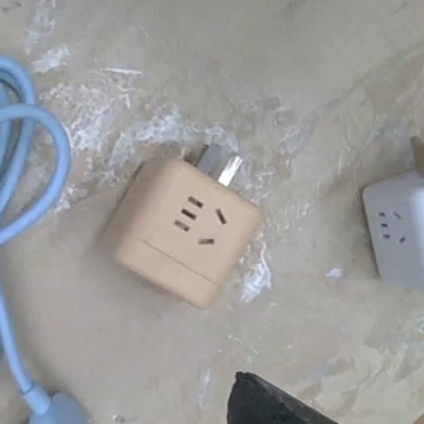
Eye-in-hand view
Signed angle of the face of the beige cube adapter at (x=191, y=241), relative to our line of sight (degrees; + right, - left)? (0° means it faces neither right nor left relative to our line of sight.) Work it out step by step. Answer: Normal (right, down, forward): [0.22, 0.14, -0.97]
Result: 11
